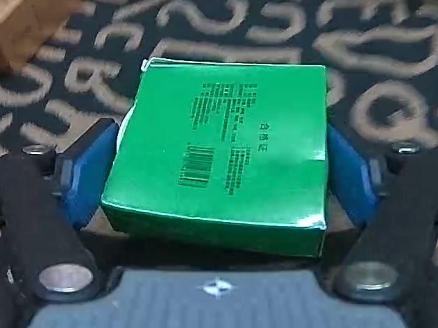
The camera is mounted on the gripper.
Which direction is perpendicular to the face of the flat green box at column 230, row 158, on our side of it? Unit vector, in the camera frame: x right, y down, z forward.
x=-0.12, y=-0.51, z=-0.85
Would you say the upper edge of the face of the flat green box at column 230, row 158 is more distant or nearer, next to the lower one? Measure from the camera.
more distant
